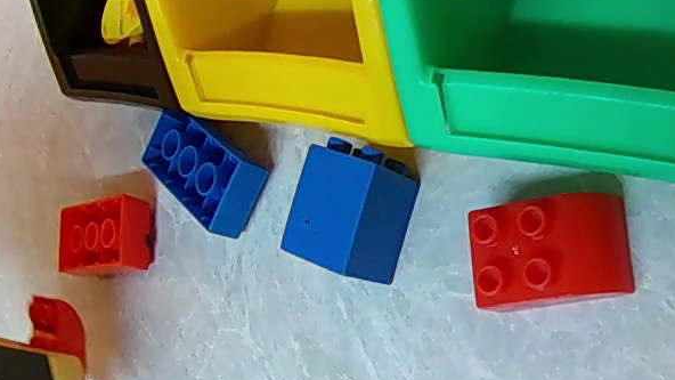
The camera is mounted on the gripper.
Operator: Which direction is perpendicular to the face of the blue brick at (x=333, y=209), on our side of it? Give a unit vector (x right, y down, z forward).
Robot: [-0.57, -0.21, -0.79]
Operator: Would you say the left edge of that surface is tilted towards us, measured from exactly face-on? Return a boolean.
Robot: False
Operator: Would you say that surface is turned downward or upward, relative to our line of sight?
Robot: Upward.
